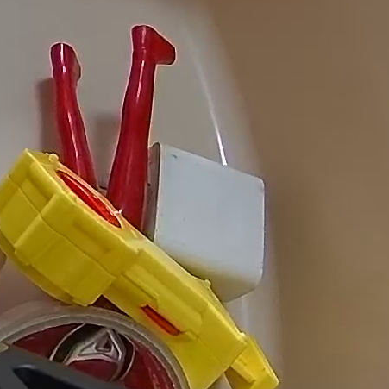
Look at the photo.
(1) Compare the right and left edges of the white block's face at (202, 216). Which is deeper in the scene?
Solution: right
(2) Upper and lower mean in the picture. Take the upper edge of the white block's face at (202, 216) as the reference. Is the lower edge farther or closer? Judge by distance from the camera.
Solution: closer
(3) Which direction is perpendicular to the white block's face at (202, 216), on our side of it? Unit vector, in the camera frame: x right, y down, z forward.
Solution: x=0.54, y=-0.38, z=-0.75
